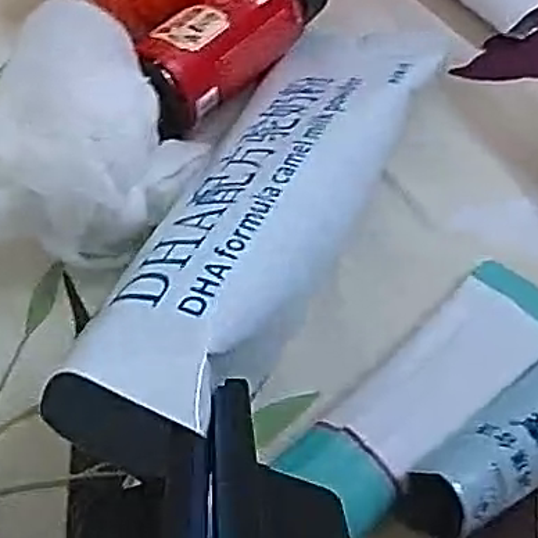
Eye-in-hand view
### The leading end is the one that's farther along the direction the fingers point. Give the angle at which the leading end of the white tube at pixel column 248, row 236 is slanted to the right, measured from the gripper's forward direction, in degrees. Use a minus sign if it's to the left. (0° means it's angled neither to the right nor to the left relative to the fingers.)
31

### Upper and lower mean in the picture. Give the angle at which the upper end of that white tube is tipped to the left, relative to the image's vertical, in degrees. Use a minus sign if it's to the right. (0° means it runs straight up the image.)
-37

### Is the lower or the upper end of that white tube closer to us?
the lower end

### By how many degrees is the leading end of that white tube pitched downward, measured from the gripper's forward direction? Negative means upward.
-26

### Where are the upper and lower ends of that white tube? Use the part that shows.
column 408, row 17 and column 84, row 453

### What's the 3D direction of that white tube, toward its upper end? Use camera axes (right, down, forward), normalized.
(0.43, -0.62, 0.65)

